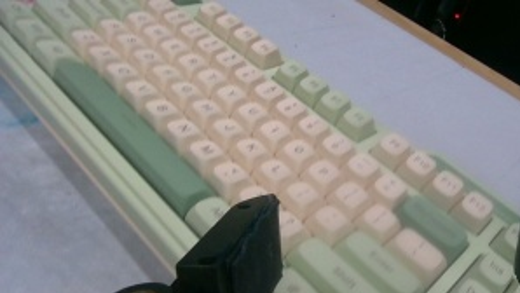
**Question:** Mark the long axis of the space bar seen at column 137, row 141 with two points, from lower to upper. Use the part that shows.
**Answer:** column 198, row 206 and column 62, row 61

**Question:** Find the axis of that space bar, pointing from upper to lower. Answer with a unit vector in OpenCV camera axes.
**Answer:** x=0.60, y=0.55, z=-0.59

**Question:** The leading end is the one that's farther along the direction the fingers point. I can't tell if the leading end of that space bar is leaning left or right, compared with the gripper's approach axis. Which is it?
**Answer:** Left.

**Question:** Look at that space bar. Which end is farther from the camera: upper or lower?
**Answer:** Upper.

